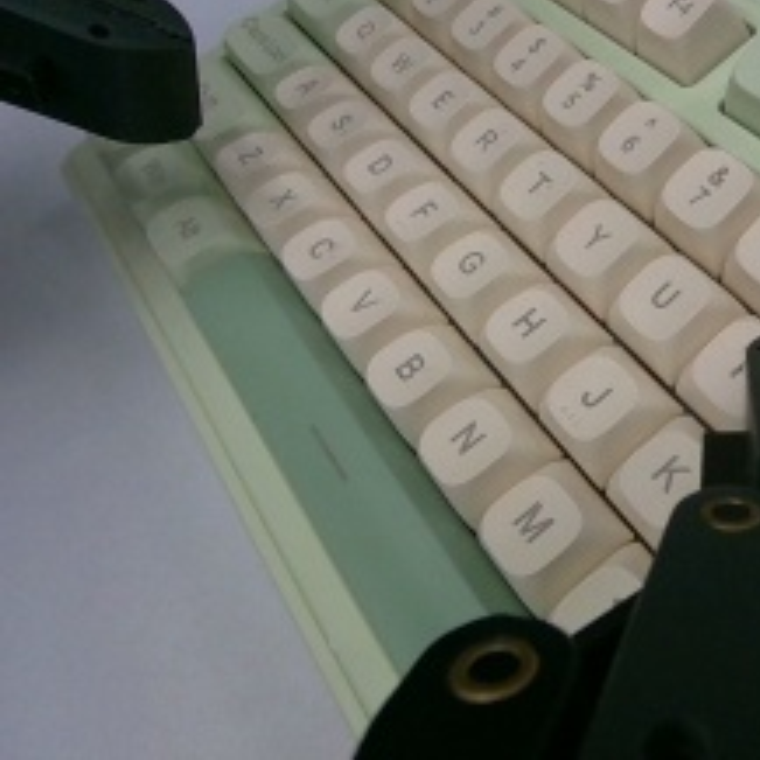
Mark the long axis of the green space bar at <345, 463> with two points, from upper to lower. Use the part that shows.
<211, 263> and <470, 650>
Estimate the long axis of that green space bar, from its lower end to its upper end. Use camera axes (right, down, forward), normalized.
(-0.42, -0.60, 0.68)
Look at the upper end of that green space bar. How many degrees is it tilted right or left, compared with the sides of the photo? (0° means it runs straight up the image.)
34° left
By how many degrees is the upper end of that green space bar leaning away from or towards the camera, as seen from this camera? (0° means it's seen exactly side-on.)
43° away
